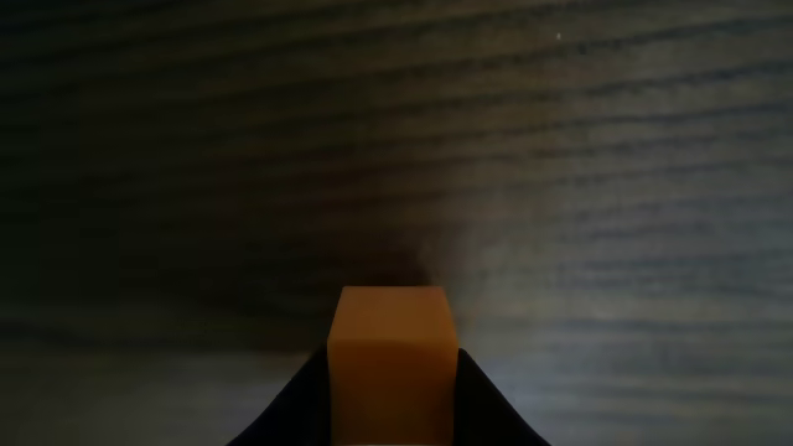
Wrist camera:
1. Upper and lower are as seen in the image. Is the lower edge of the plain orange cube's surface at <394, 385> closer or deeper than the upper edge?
deeper
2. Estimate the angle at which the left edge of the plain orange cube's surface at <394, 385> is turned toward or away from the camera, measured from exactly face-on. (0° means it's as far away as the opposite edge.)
toward the camera by 3 deg
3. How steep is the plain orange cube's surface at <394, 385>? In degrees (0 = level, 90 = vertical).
7 deg
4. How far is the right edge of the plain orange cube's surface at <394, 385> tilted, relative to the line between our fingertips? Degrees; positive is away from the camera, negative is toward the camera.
5
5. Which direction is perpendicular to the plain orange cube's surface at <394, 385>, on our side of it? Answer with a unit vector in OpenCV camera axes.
x=0.05, y=0.12, z=-0.99
